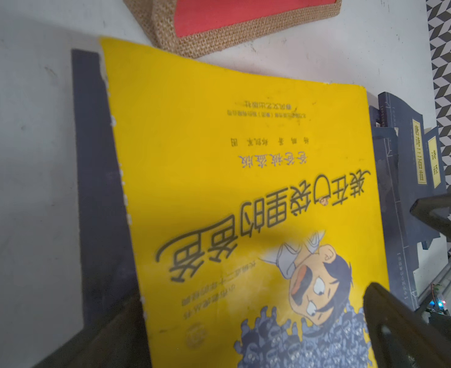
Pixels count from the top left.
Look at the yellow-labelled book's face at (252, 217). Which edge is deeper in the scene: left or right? right
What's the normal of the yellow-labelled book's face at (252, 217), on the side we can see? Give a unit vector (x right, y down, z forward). (0.41, -0.09, -0.91)
